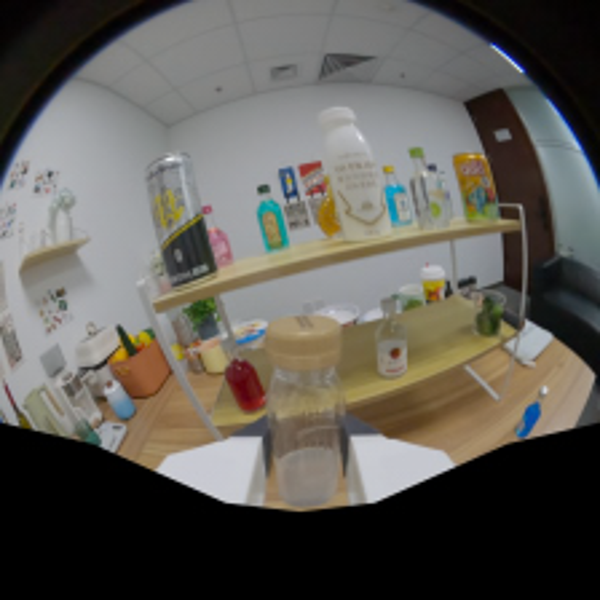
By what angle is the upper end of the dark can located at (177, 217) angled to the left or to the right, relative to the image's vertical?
to the left by 13°
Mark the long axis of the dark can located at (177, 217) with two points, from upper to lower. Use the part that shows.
(166, 155) and (195, 280)
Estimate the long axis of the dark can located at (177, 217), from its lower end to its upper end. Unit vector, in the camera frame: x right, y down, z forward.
[-0.23, -0.93, -0.30]
